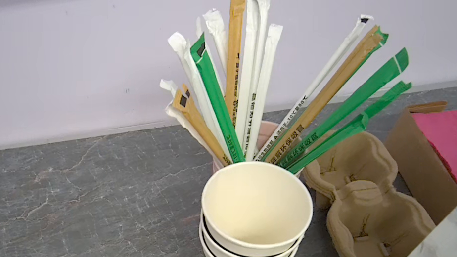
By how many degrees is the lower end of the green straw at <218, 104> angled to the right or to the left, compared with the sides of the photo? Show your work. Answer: Ends: lower <239, 163>; upper <195, 38>
Result: 20° to the right
